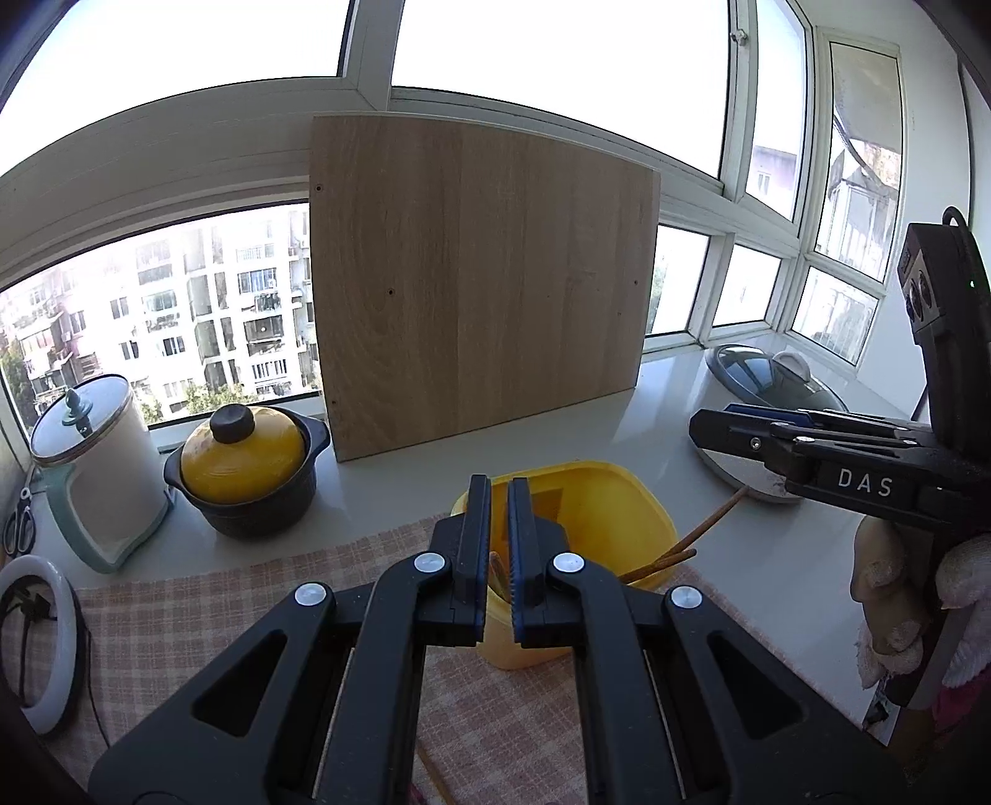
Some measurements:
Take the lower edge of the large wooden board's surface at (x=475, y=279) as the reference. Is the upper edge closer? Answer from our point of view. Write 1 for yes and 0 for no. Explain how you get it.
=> Normal (right, down, forward): x=0.51, y=0.40, z=-0.77
Result: 1
